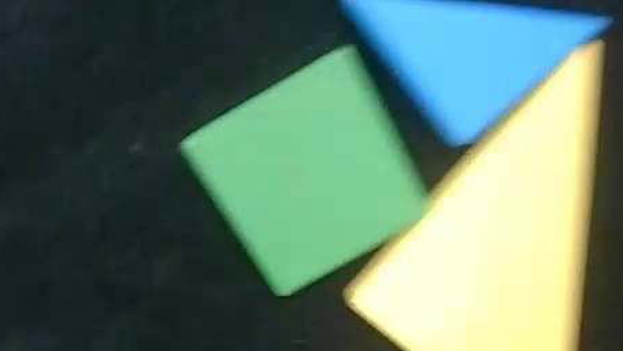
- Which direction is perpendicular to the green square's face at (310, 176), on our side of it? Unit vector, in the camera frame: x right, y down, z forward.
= x=0.07, y=0.13, z=-0.99
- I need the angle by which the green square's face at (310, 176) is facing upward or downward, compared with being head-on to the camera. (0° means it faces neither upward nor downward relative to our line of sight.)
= downward by 8°
